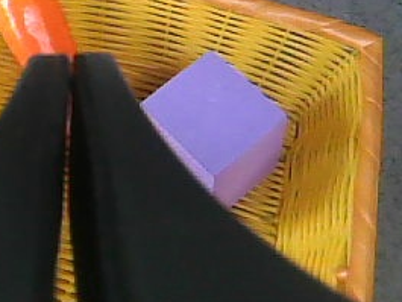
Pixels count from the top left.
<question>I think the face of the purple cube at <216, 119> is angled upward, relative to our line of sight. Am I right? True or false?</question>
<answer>True</answer>
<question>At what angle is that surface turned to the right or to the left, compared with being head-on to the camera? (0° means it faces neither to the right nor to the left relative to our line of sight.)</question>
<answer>Right by 4°</answer>
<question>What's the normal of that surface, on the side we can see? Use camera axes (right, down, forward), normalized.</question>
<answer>x=0.05, y=-0.47, z=-0.88</answer>
